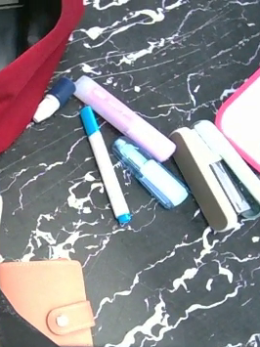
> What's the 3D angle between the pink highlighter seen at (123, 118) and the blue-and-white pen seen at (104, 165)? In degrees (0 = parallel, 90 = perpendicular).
31°.
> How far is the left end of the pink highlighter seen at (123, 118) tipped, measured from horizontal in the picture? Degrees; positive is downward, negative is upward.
-38
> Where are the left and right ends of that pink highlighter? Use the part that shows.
(76, 81) and (171, 156)
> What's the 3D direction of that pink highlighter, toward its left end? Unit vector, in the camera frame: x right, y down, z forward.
[-0.75, -0.66, 0.06]
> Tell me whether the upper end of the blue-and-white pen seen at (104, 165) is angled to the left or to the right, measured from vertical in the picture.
Left.
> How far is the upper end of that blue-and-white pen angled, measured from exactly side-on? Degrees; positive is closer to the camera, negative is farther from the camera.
-19
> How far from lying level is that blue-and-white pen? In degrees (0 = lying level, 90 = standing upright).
1°.
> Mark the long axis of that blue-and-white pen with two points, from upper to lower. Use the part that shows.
(84, 106) and (125, 223)
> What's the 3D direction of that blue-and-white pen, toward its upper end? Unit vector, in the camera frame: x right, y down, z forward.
[-0.33, -0.90, 0.28]
